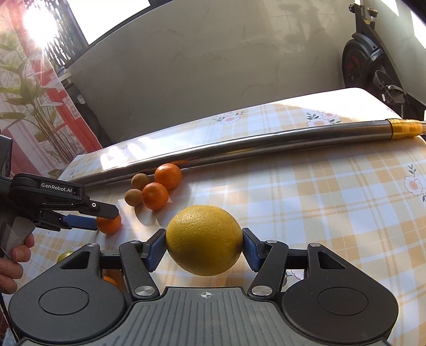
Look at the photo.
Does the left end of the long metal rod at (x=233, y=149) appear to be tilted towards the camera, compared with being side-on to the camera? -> Nope
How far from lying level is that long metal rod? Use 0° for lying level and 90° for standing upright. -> 0 deg
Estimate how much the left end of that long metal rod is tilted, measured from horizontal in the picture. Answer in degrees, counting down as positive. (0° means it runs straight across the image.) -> 10
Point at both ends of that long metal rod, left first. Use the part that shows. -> (x=72, y=185) and (x=394, y=129)
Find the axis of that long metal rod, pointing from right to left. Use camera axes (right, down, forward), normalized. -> [-0.94, 0.15, 0.30]
